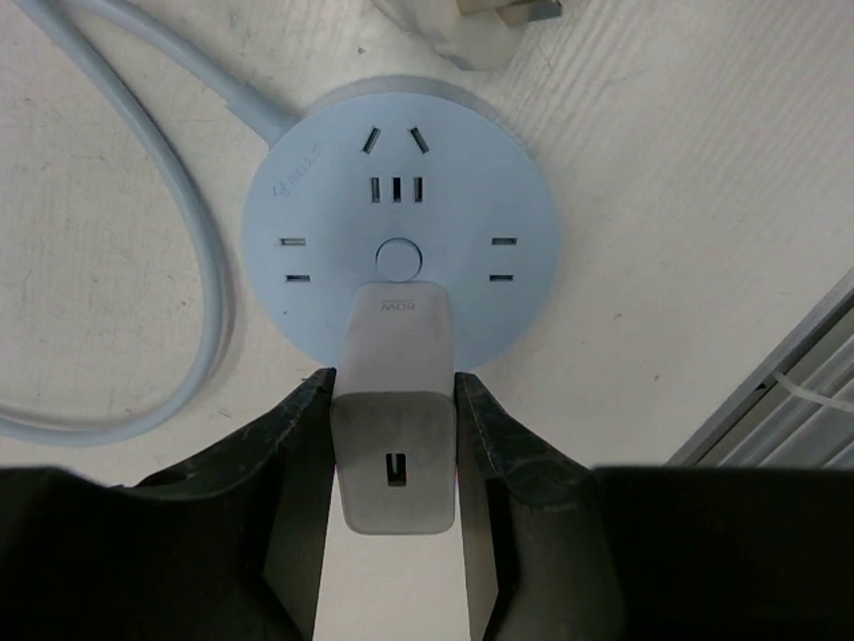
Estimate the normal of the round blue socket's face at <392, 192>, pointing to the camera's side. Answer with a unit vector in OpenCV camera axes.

x=0.01, y=0.50, z=-0.86

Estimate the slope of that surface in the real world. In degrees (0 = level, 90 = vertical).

1°.

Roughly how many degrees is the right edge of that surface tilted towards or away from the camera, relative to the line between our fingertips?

0°.

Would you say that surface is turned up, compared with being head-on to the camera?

No.

